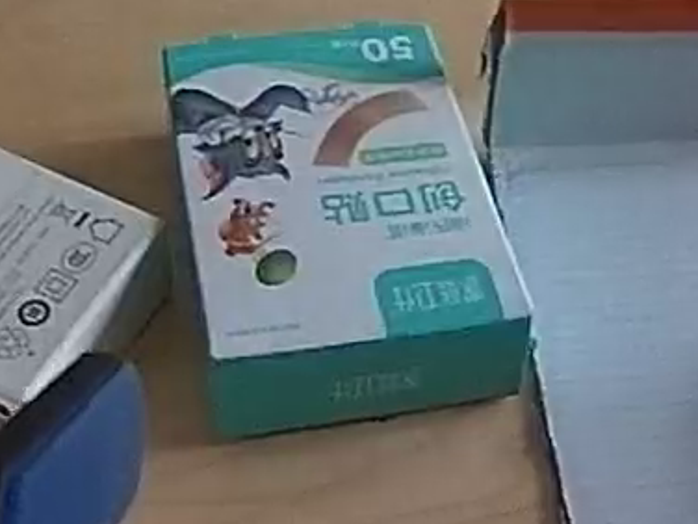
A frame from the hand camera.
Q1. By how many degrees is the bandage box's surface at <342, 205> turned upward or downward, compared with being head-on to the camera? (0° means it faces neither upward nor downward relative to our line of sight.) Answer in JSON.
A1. {"direction": "up", "degrees": 43}

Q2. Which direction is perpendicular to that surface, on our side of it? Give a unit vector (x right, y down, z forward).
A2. (0.03, -0.65, -0.76)

